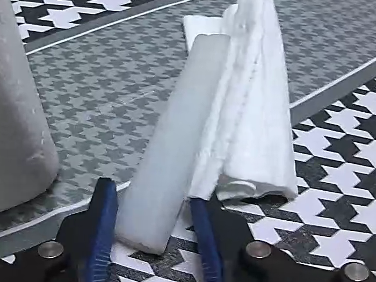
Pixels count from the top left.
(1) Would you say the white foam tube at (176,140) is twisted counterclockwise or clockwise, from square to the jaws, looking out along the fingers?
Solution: CW.
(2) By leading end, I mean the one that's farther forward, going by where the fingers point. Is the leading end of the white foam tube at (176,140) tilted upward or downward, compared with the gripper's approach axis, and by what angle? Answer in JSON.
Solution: {"direction": "up", "degrees": 43}
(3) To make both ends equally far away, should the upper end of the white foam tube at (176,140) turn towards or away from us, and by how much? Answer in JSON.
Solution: {"turn": "towards", "degrees": 29}
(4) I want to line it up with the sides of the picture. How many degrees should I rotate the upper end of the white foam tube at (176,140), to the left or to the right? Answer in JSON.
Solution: {"turn": "left", "degrees": 21}
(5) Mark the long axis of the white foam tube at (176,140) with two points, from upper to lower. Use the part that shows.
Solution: (216,32) and (132,246)
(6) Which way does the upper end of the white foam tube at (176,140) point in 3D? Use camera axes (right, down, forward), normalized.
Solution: (0.31, -0.84, 0.43)
